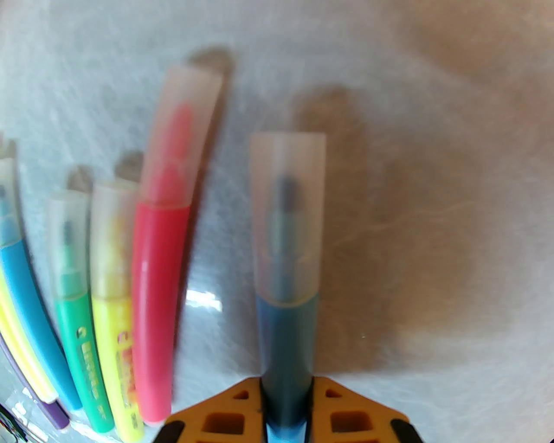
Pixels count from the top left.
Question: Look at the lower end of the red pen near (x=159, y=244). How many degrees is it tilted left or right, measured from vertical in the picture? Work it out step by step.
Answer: Ends: lower (x=157, y=423); upper (x=196, y=68)
Result: 6 degrees left

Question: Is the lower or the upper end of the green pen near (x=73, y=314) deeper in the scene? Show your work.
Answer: Ends: upper (x=68, y=190); lower (x=104, y=432)
Axis, lower to upper (right, down, forward): [0.21, -0.96, -0.20]
Result: Lower

